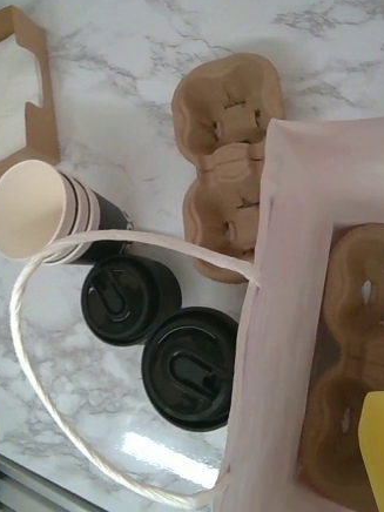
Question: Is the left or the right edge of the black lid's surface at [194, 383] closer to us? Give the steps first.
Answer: Normal (right, down, forward): (-0.41, -0.17, -0.90)
Result: the right edge

